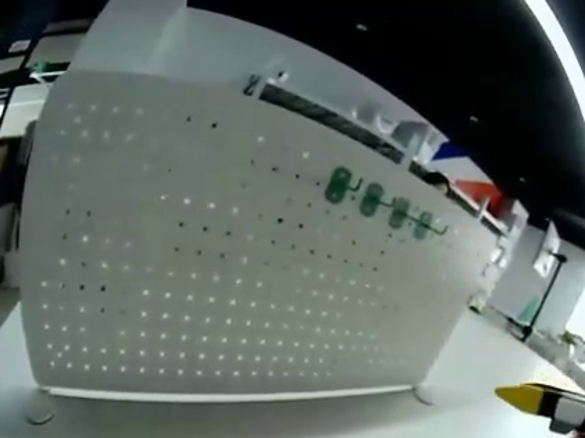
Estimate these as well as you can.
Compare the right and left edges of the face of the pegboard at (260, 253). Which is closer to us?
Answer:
Left.
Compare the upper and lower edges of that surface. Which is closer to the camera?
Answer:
Upper.
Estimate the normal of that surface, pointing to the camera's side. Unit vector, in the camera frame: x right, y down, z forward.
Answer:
x=0.35, y=0.21, z=-0.91
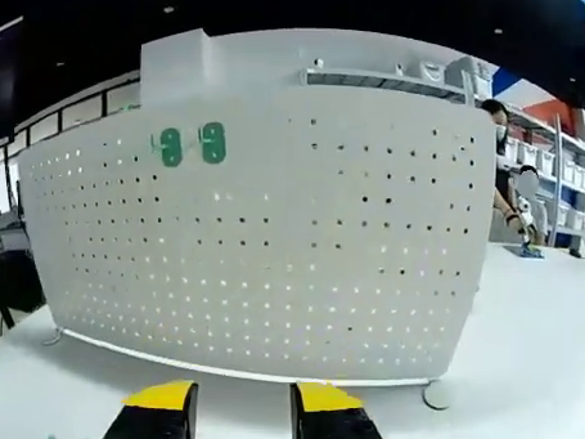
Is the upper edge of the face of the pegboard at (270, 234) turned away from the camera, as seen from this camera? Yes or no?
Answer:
No.
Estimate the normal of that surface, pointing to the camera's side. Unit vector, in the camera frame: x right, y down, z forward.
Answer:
x=-0.07, y=0.22, z=-0.97
